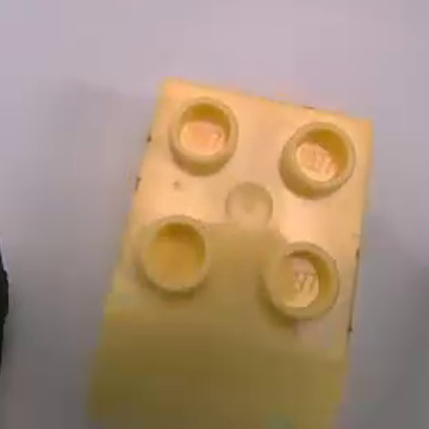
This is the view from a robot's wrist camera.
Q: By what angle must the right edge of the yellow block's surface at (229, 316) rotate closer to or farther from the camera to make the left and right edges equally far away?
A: turn it closer to the camera by 3°
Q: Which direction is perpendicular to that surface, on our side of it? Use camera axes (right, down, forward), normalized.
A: [0.02, -0.06, -1.00]
